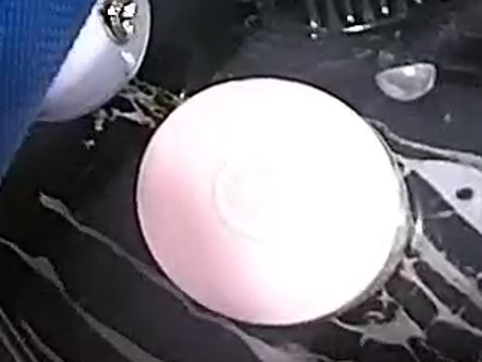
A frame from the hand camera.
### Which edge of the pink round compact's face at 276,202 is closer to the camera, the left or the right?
Right

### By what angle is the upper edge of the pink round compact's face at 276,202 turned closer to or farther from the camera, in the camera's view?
Farther by 7 deg

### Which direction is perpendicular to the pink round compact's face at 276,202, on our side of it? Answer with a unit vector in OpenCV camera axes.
(-0.30, -0.14, -0.94)

